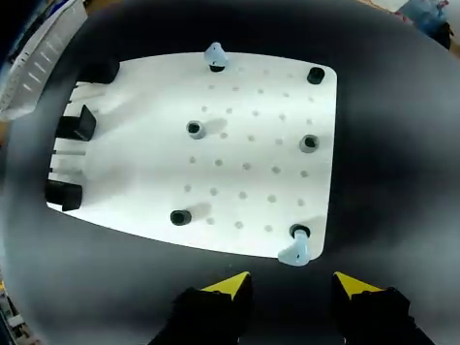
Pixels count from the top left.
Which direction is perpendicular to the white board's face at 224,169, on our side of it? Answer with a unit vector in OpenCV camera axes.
x=-0.13, y=-0.17, z=-0.98
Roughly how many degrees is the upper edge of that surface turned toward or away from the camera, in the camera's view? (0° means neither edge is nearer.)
11 deg away from the camera
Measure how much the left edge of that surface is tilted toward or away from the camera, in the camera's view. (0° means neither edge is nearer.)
9 deg away from the camera
